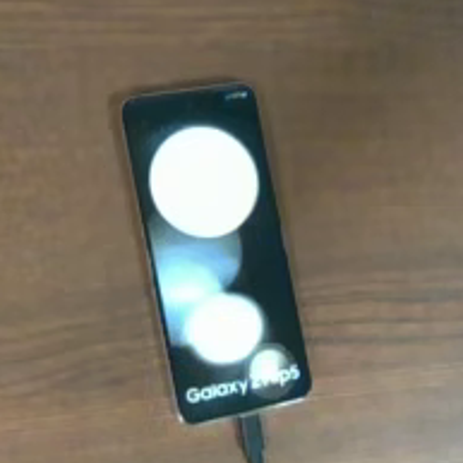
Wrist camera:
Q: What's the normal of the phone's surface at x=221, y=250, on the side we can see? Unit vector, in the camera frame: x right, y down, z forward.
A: (0.26, -0.12, -0.96)
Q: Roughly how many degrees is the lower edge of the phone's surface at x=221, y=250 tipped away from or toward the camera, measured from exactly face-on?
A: toward by 5 degrees
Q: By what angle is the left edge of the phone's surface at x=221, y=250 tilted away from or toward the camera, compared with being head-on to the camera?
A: toward by 14 degrees
